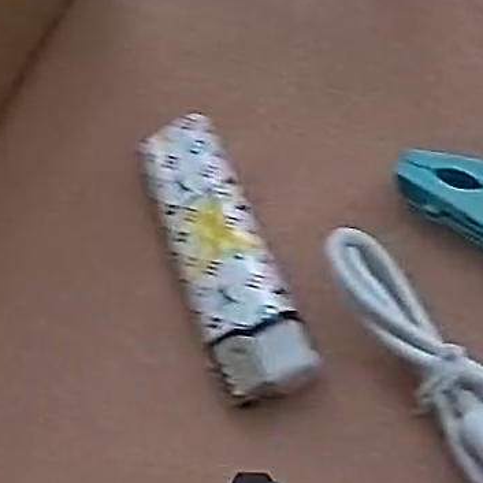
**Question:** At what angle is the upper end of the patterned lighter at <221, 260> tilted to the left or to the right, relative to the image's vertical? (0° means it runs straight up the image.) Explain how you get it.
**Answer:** Ends: upper <166, 123>; lower <280, 397>
Result: left by 23°

